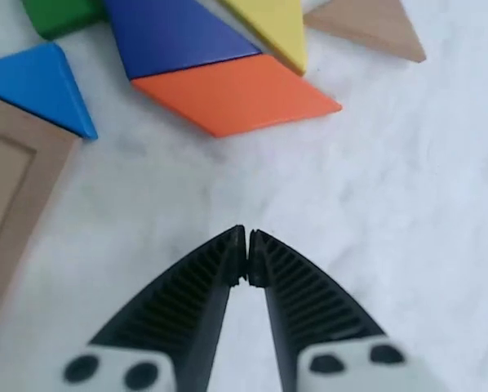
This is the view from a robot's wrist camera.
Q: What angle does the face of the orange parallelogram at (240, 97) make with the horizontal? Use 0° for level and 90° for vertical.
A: 2 deg.
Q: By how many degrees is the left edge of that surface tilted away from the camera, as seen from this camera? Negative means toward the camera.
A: -2
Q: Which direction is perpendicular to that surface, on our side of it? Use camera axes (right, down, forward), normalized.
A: [0.04, 0.11, -0.99]
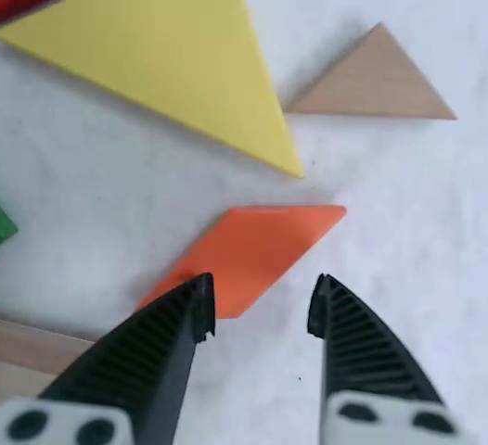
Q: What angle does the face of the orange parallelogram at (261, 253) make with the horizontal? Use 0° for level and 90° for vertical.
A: 2 deg.
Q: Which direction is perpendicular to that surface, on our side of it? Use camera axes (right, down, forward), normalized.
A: [-0.02, 0.31, -0.95]
